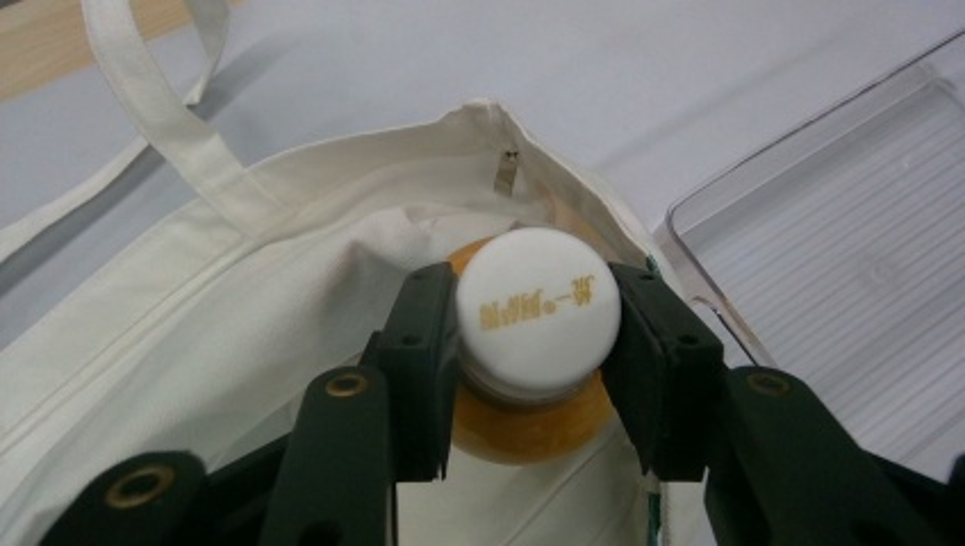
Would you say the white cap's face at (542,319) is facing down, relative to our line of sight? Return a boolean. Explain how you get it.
Normal (right, down, forward): [0.00, -0.25, -0.97]
Result: false
